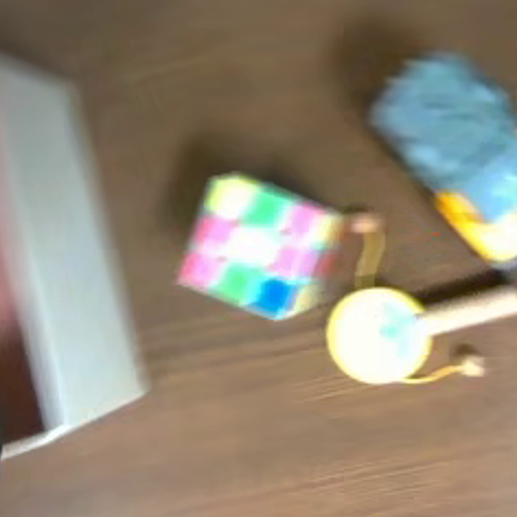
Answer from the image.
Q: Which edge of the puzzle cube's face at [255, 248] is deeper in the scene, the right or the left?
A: the left edge
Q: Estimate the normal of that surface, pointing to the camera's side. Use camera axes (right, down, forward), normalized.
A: [-0.28, 0.02, -0.96]
